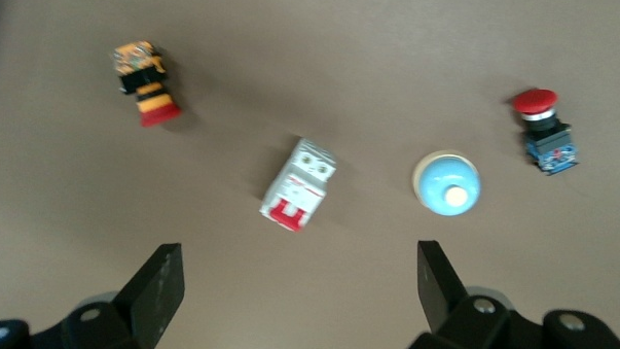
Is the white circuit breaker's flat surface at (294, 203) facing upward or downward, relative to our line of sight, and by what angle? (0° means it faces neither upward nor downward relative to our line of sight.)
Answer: down by 22 degrees
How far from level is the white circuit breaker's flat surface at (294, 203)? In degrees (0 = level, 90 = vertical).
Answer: 6 degrees
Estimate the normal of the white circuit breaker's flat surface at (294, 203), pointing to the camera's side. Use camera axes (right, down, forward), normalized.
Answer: (0.03, 0.30, -0.95)
